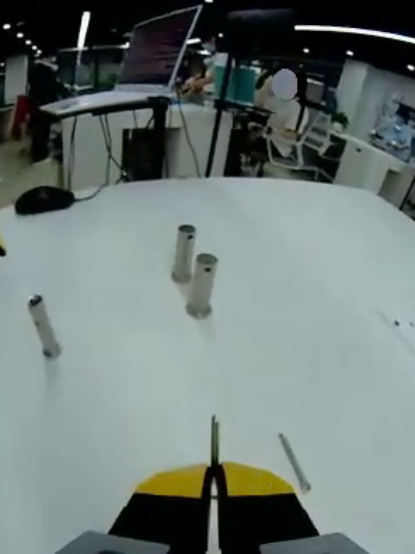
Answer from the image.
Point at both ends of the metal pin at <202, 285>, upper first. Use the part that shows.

<208, 254> and <196, 317>

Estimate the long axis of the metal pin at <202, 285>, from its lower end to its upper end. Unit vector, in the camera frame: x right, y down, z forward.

(0.16, -0.79, -0.59)

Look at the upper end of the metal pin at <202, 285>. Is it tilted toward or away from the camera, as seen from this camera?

toward

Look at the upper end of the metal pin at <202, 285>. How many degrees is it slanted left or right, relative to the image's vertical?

right by 11 deg

